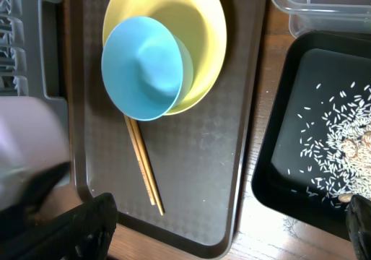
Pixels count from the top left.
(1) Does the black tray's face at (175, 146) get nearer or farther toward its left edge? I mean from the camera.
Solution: farther
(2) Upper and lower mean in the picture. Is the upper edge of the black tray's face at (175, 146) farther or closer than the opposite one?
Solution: closer
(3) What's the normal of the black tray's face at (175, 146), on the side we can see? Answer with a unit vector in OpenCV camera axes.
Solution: [-0.52, 0.19, -0.84]
